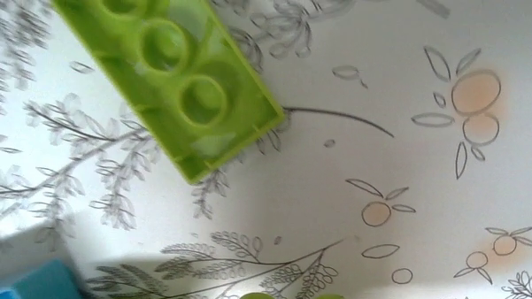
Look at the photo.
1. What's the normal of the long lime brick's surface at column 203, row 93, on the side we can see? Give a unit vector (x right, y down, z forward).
x=-0.16, y=0.10, z=-0.98
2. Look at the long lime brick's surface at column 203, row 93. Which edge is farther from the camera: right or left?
Left
